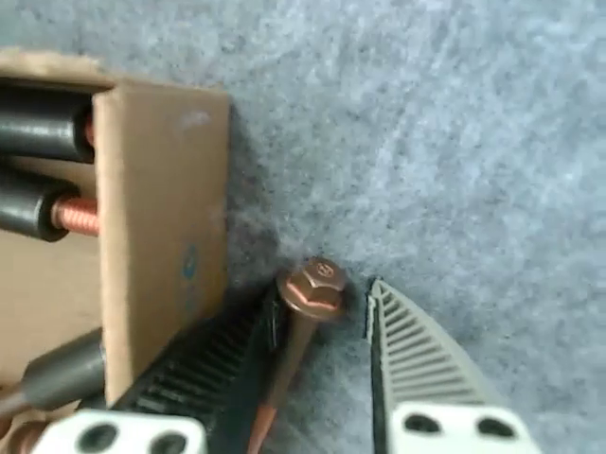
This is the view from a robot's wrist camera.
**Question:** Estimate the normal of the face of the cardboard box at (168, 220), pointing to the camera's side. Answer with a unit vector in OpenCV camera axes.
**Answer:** [0.98, 0.12, -0.16]

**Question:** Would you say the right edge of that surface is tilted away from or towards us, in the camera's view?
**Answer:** Away from us.

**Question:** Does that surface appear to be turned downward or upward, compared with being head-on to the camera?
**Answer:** Downward.

